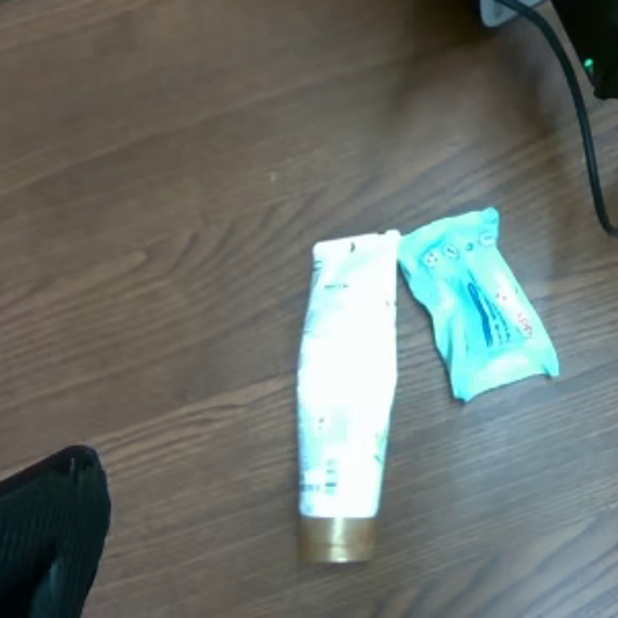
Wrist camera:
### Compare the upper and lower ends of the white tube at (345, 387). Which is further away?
the upper end

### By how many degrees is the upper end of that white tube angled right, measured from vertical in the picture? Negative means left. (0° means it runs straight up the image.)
3

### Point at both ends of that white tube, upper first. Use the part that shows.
(354, 227) and (335, 561)

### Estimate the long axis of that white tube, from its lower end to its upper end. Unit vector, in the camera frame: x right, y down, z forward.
[0.07, -0.95, 0.30]

